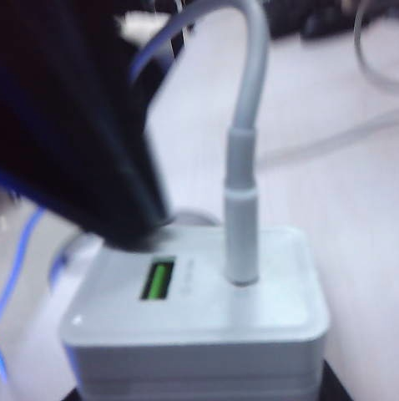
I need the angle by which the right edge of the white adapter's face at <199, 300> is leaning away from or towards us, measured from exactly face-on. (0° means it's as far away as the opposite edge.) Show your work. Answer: Normal (right, down, forward): [-0.07, -0.81, -0.59]
Result: 6 degrees towards us
